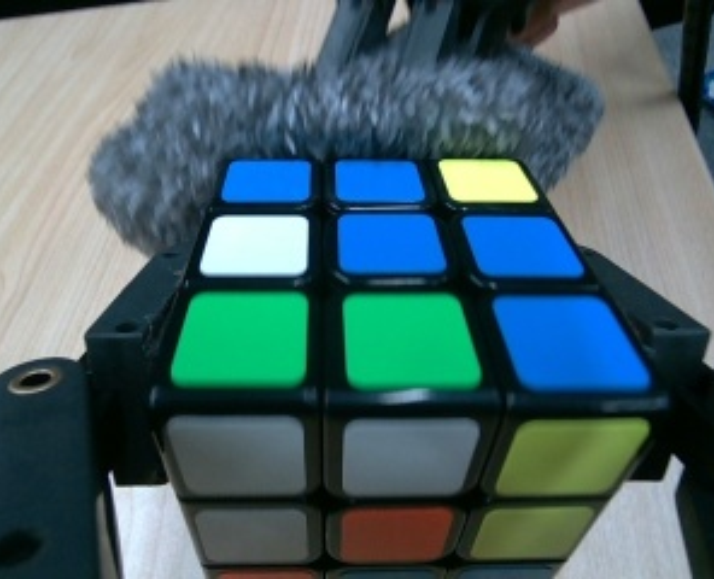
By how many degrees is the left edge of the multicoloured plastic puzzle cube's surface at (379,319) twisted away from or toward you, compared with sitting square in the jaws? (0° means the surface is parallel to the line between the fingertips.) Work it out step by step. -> Normal (right, down, forward): x=0.04, y=-0.73, z=-0.68
Line between the fingertips: x=1.00, y=0.00, z=0.04
Result: toward me by 1 degree
